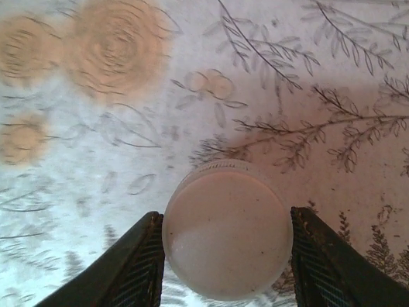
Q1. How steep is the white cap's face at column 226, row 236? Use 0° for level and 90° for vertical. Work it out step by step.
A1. Normal (right, down, forward): x=-0.09, y=0.05, z=-0.99
Up: x=-0.13, y=0.06, z=-0.99
Result: 2 degrees

